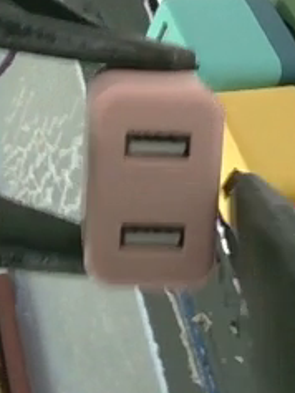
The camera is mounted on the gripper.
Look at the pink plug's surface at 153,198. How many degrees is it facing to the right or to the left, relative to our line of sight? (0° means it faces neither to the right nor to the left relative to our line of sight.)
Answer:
4 deg right
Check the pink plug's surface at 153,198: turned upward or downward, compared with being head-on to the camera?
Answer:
down
